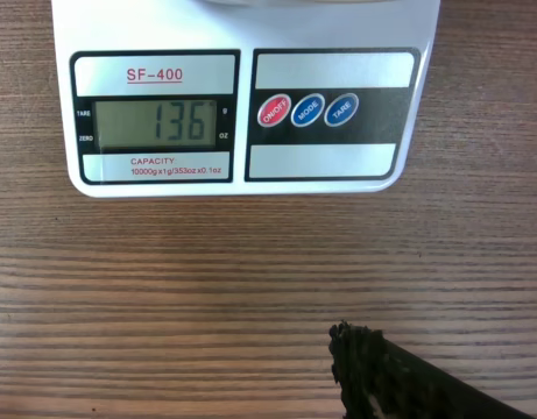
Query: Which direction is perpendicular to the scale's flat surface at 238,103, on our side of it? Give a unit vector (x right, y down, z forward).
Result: x=0.26, y=0.37, z=-0.89
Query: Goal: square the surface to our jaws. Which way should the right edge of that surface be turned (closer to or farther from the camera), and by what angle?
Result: Turn it 1 deg closer to the camera.
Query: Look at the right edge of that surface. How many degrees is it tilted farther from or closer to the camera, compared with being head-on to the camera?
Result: 11 deg farther.
